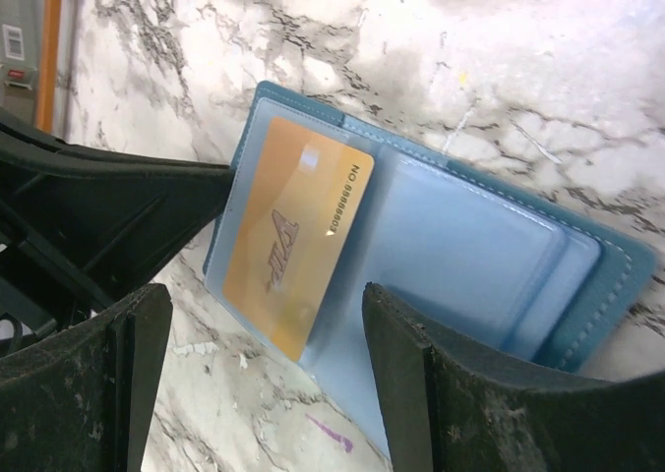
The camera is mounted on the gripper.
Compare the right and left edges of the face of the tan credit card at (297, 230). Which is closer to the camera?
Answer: right
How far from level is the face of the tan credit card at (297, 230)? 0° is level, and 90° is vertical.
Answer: 2°
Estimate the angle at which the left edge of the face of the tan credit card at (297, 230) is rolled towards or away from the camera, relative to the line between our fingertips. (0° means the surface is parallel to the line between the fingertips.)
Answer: away by 45°
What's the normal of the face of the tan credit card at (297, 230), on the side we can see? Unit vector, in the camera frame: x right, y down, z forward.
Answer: x=-0.62, y=0.05, z=-0.79
